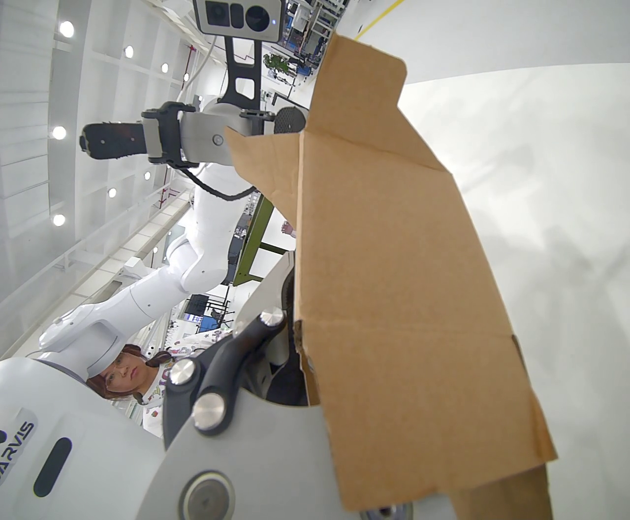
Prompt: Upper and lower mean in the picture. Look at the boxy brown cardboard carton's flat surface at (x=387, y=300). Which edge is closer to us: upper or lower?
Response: lower

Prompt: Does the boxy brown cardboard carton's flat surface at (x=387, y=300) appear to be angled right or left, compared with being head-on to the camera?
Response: right

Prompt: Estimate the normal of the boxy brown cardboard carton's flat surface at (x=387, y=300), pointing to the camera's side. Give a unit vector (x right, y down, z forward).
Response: x=0.14, y=-0.39, z=-0.91

